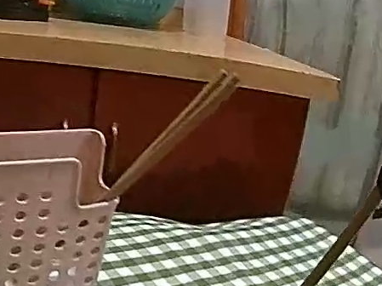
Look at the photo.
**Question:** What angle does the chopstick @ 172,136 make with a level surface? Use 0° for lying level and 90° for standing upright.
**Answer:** 54°.

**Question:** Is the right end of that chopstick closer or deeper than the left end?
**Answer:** Closer.

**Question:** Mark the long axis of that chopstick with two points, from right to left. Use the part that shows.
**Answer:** 233,73 and 107,197

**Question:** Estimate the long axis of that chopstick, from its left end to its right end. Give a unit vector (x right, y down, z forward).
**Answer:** (0.72, -0.65, -0.22)

